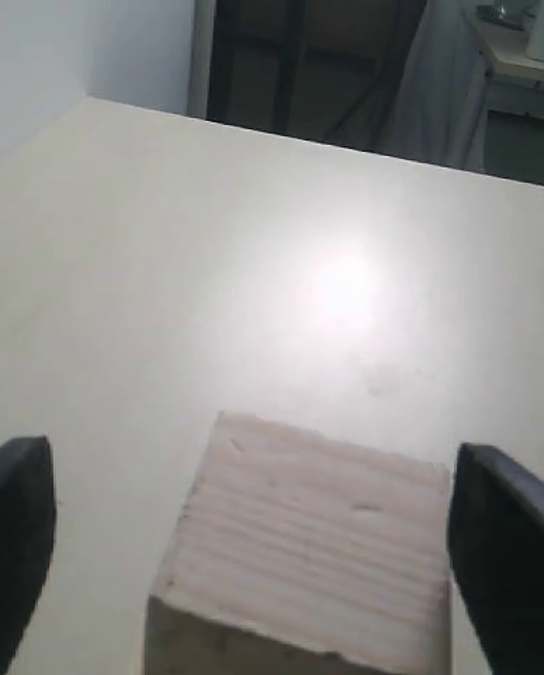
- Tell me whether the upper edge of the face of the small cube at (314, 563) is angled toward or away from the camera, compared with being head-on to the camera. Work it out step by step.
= Normal (right, down, forward): [0.07, -0.80, -0.60]
Result: away from the camera
